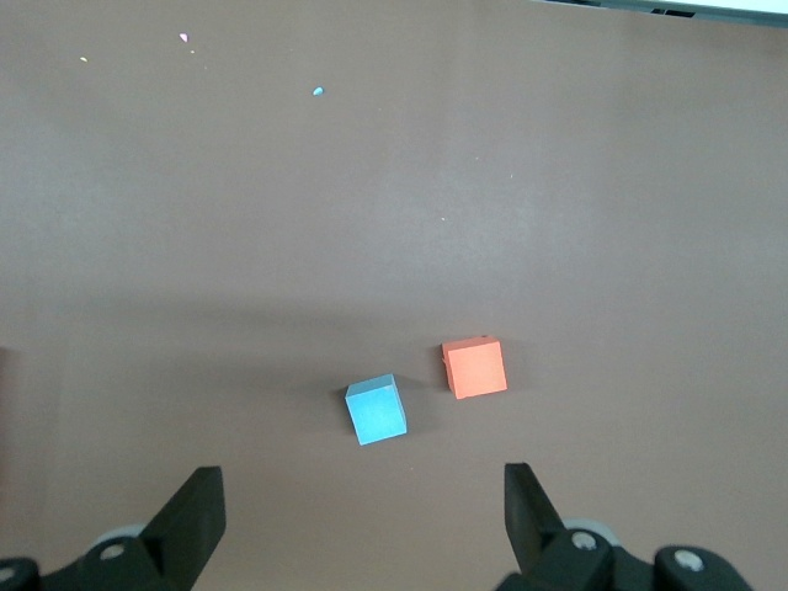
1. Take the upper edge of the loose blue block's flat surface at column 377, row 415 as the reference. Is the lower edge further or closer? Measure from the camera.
further
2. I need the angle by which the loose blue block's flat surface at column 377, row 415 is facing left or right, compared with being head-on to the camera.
2° left
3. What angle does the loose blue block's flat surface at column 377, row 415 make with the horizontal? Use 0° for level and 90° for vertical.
0°
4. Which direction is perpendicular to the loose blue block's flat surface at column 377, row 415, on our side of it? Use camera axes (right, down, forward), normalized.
[0.00, 0.07, -1.00]
